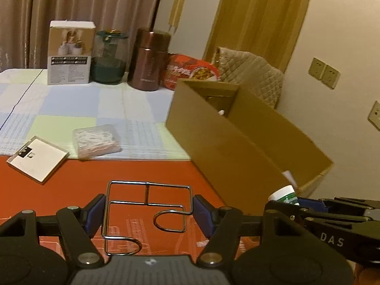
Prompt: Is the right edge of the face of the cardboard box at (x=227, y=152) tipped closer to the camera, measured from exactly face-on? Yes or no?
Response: yes

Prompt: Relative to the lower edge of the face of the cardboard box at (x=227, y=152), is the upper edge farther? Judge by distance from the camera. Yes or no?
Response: no

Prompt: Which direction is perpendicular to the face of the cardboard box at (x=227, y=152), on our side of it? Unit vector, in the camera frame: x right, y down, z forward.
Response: (-0.80, 0.13, -0.58)

